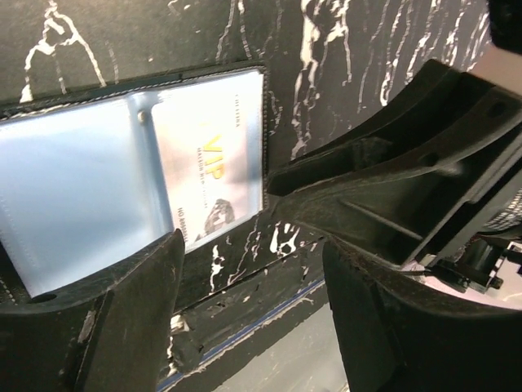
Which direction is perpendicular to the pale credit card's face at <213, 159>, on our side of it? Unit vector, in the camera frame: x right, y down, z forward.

[0.70, 0.38, -0.60]

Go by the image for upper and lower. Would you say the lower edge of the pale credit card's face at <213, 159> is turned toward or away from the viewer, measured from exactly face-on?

away from the viewer

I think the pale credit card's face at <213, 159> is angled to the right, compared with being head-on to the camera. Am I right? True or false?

true

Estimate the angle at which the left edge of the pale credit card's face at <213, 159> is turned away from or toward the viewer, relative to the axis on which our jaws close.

44 deg toward the viewer

